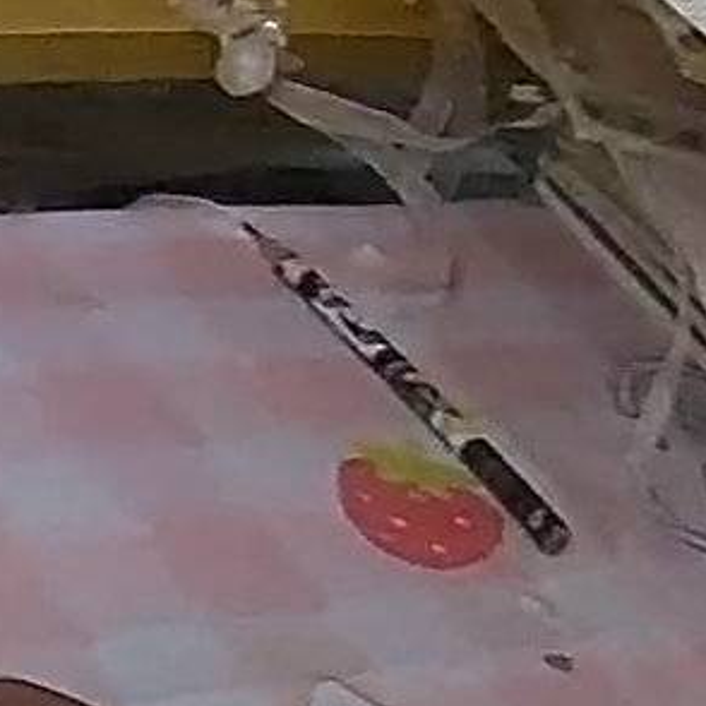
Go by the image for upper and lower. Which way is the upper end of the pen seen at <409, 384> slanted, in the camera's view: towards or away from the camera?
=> Away from the camera.
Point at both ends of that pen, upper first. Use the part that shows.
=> <244, 226> and <566, 549>
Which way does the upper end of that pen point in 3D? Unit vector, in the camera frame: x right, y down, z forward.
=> (-0.57, -0.54, 0.62)
